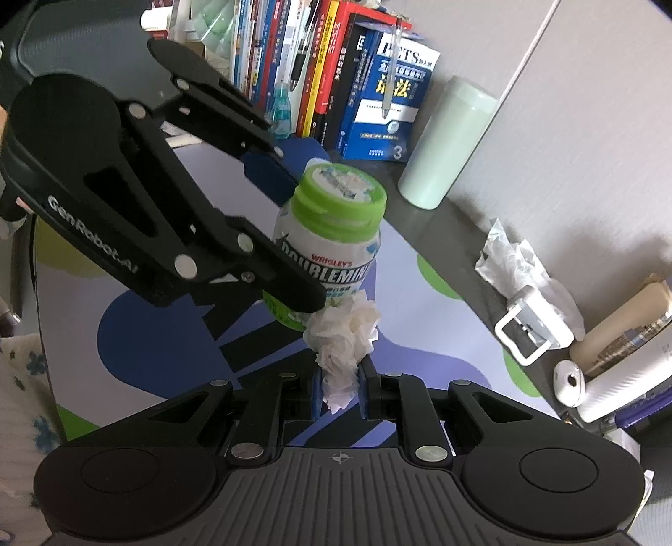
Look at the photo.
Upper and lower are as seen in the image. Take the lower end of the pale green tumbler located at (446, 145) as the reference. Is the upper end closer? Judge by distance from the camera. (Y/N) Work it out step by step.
Ends: upper (476, 85); lower (415, 205)
Axis, lower to upper (right, down, forward): x=0.23, y=-0.62, z=-0.75
Result: Y
